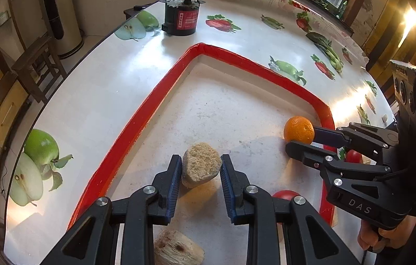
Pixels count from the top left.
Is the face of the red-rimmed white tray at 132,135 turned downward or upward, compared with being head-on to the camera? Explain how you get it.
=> Normal (right, down, forward): [0.93, 0.28, -0.24]
Result: downward
